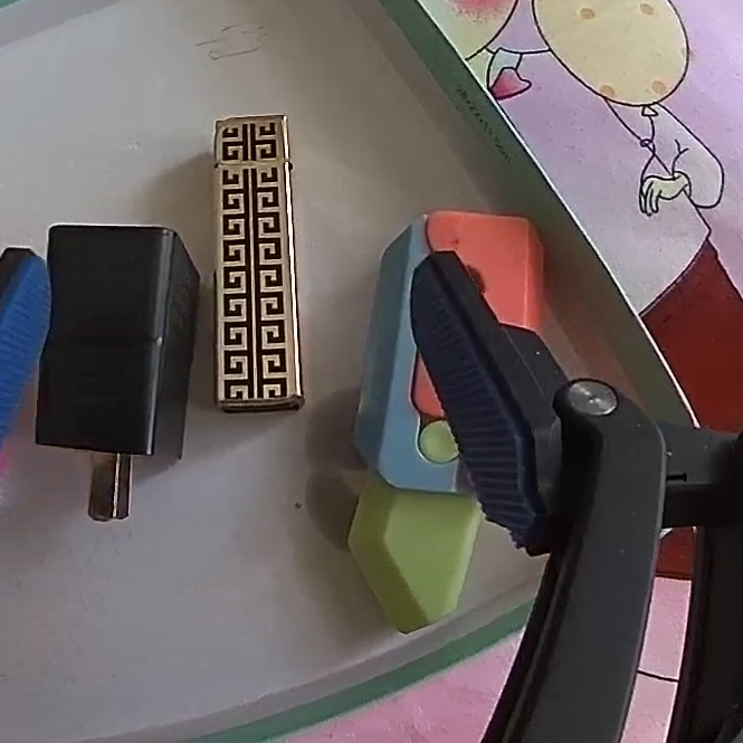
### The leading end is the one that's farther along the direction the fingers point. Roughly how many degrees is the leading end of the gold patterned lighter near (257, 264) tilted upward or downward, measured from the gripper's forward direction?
Up by 39°.

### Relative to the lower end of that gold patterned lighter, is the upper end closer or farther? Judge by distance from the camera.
Farther.

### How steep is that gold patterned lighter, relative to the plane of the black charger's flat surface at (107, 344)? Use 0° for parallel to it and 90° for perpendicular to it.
7°.

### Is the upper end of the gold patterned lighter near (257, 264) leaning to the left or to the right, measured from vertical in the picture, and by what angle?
Left by 1°.

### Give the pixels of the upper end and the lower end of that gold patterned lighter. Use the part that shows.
(253, 115) and (261, 412)

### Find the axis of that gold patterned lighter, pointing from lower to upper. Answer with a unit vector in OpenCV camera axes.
x=-0.09, y=-0.98, z=0.19

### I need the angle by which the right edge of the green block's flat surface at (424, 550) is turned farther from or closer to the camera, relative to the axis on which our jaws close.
Closer by 8°.

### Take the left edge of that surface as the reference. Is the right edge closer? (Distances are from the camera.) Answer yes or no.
No.

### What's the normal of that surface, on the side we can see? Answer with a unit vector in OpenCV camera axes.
x=0.07, y=-0.11, z=-0.99

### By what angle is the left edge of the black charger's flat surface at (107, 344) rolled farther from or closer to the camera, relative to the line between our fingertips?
Farther by 5°.

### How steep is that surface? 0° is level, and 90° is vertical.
7°.

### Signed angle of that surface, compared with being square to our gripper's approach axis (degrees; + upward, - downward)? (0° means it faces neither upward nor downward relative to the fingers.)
44

